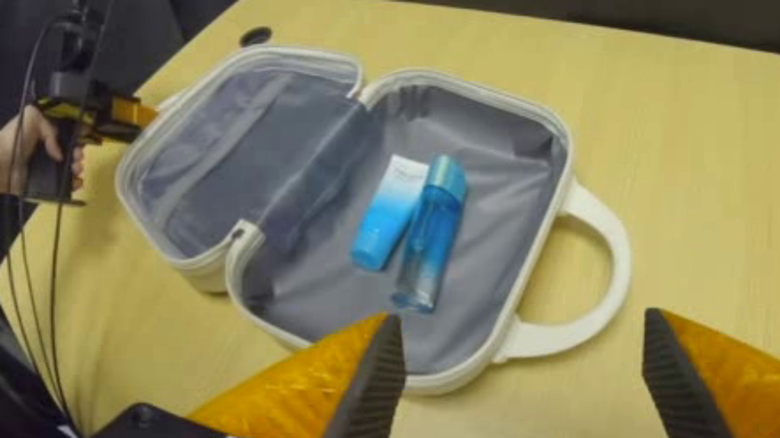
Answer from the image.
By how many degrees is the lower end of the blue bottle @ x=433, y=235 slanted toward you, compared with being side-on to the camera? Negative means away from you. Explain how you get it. Ends: lower x=414, y=312; upper x=453, y=157
Axis, upper to lower (right, down, forward): (-0.25, 0.84, -0.47)
Result: 28
